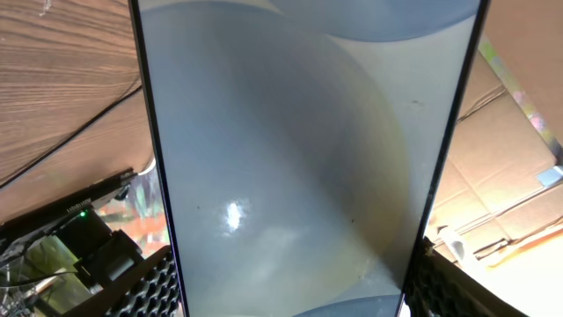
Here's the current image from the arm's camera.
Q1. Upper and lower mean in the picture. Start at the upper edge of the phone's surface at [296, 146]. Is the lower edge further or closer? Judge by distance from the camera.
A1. Further

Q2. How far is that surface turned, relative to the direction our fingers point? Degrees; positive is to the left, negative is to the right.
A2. 0

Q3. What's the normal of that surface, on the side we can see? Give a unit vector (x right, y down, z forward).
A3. [-0.01, 0.34, -0.94]

